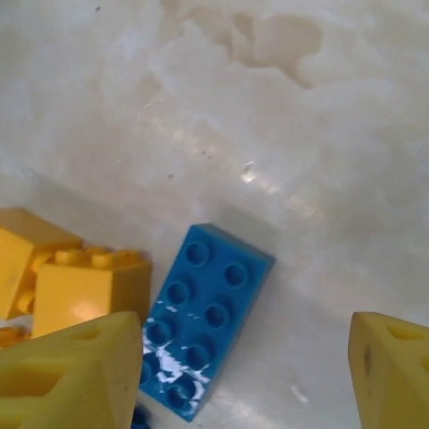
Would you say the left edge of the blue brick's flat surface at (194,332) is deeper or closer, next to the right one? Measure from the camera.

Deeper.

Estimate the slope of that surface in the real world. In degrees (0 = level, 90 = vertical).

3 deg.

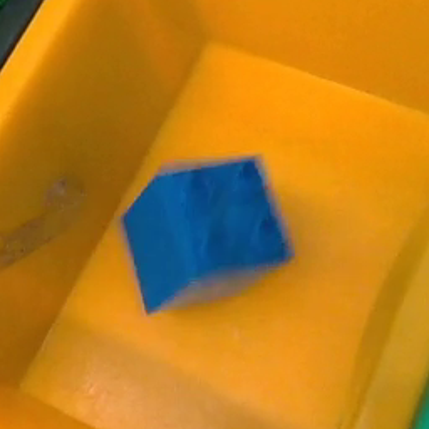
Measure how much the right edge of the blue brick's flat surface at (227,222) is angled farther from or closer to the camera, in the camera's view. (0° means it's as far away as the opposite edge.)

Farther by 27 deg.

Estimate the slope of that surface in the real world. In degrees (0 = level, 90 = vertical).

36 deg.

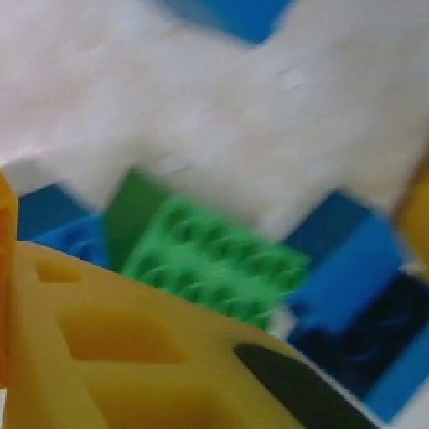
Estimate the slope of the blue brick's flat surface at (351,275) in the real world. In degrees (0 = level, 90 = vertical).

2 deg.

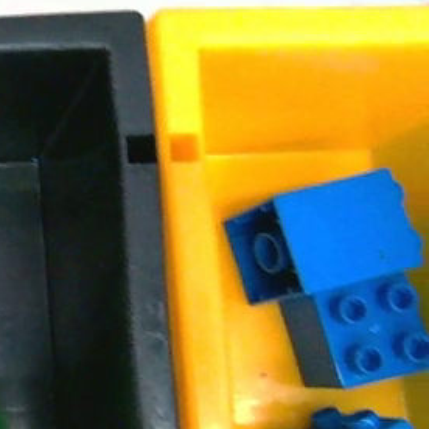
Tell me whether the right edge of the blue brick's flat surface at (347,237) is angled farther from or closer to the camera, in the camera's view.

Farther.

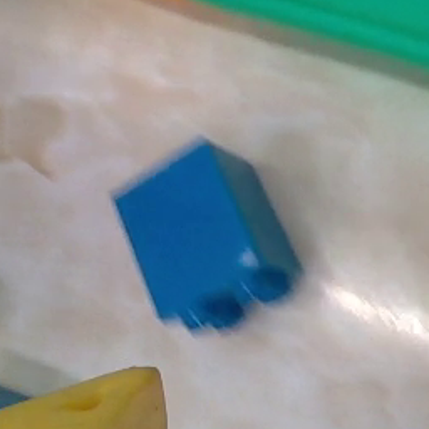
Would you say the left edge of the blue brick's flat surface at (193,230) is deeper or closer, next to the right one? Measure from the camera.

Deeper.

